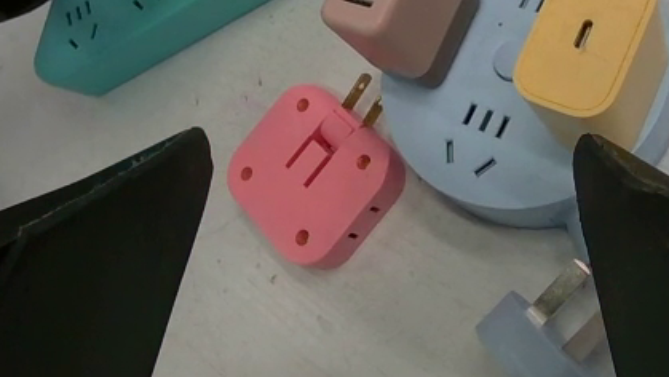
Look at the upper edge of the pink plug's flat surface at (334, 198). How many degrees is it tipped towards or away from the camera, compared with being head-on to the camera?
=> 15° away
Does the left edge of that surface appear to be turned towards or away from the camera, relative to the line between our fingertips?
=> away
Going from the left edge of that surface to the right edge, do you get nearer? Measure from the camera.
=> yes
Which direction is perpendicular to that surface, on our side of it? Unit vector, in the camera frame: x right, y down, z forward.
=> [-0.50, -0.24, -0.83]
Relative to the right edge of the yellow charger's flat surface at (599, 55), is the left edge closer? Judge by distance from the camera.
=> no
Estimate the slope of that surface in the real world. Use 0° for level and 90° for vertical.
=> 1°
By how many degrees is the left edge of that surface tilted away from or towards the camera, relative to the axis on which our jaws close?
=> 25° away
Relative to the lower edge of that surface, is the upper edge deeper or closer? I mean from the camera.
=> deeper
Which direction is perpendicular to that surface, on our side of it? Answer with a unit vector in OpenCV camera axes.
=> [-0.52, -0.22, -0.82]
